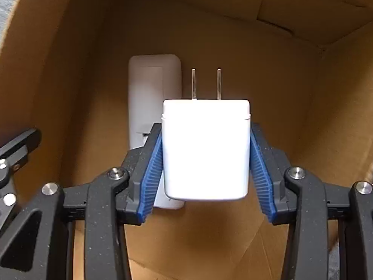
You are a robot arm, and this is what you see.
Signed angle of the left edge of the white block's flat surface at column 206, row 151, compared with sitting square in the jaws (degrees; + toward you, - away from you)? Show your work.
Normal (right, down, forward): x=-0.13, y=0.18, z=-0.97
Line between the fingertips: x=1.00, y=0.02, z=-0.08
Result: -3
